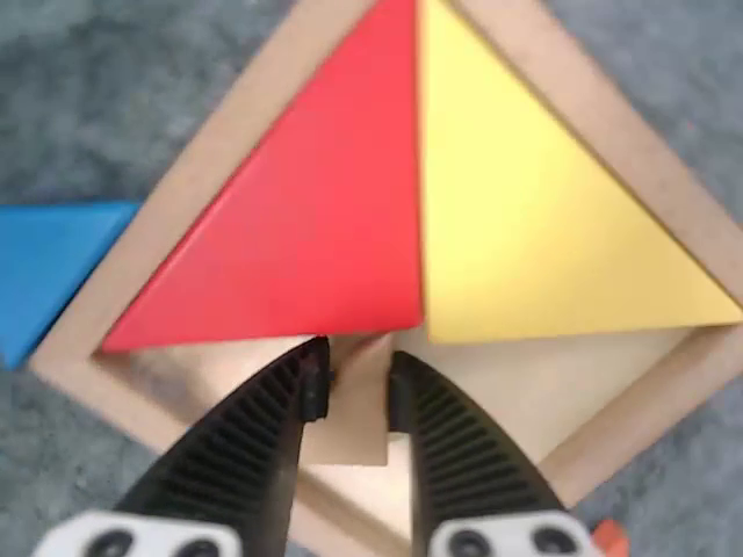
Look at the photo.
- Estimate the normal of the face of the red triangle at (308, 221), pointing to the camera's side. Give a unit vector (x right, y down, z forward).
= (0.01, 0.33, -0.94)
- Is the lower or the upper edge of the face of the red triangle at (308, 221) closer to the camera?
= the upper edge
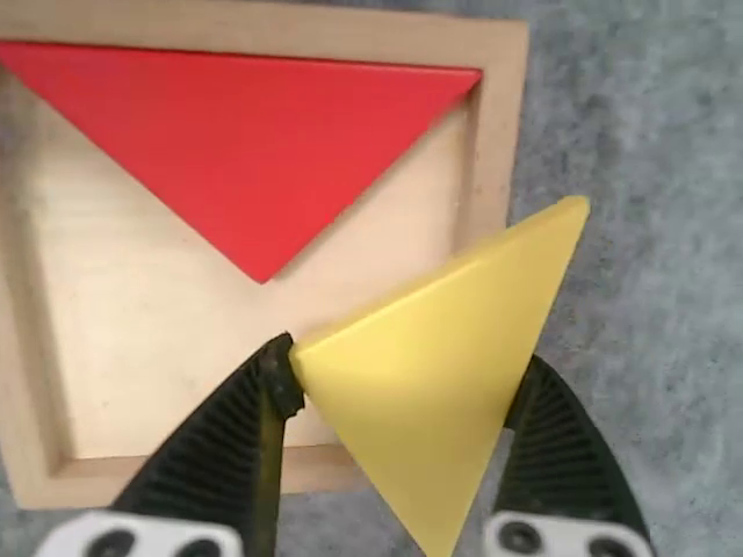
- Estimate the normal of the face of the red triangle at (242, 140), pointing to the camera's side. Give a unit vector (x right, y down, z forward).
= (0.15, 0.32, -0.94)
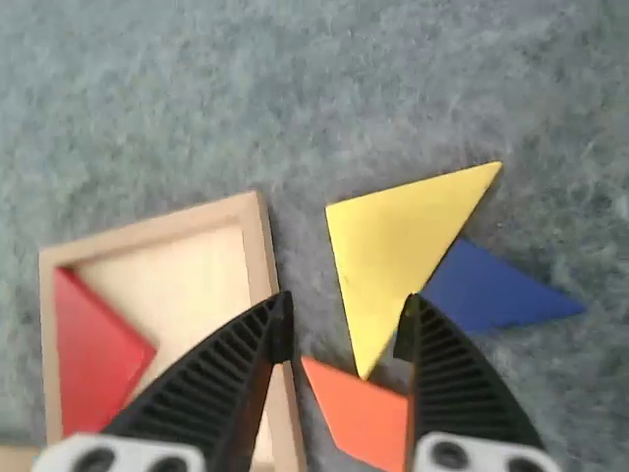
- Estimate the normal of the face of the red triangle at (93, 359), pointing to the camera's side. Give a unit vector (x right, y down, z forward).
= (-0.29, -0.18, -0.94)
